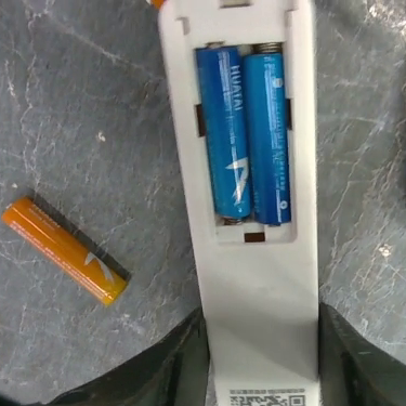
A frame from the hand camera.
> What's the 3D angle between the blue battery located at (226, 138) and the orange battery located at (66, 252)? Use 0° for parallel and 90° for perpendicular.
39°
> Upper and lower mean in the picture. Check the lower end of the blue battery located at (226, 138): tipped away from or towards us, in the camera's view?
away
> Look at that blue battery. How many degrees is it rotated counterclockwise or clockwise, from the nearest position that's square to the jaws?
3° CCW
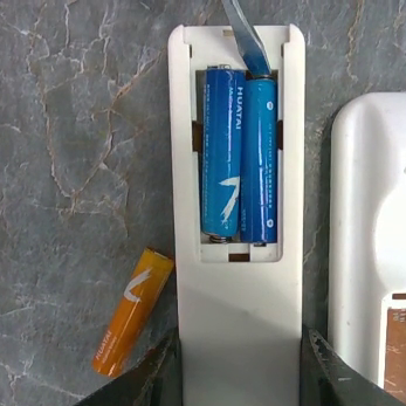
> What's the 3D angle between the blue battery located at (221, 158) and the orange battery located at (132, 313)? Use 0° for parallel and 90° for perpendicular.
28°
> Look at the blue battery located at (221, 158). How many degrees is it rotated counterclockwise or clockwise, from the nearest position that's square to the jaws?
2° CW
